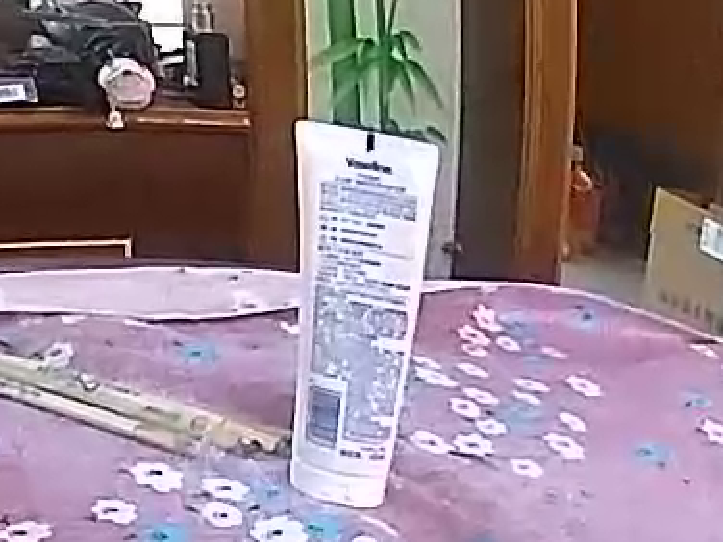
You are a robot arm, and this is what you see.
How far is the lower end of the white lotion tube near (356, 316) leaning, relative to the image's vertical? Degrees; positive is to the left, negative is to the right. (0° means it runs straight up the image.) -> 5
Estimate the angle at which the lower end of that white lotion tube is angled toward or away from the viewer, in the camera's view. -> away by 10 degrees
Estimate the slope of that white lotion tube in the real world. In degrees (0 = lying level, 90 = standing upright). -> 84 degrees
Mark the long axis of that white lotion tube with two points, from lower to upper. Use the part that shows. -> (333, 505) and (366, 127)
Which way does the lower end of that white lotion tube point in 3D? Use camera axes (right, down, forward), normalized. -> (-0.14, 0.98, 0.13)
